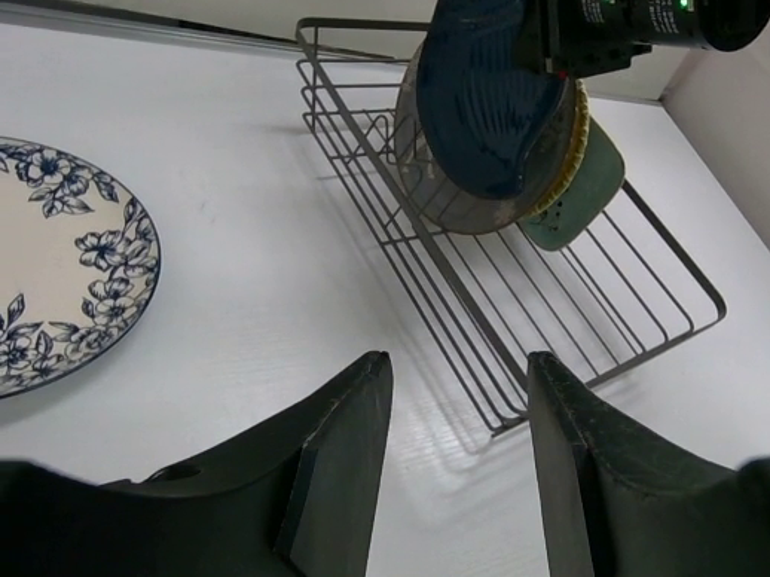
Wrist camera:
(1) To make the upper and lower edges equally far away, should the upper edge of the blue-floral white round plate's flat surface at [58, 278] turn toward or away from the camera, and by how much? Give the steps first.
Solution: Normal (right, down, forward): (0.27, -0.57, -0.78)
Result: Turn it toward the camera by 36 degrees.
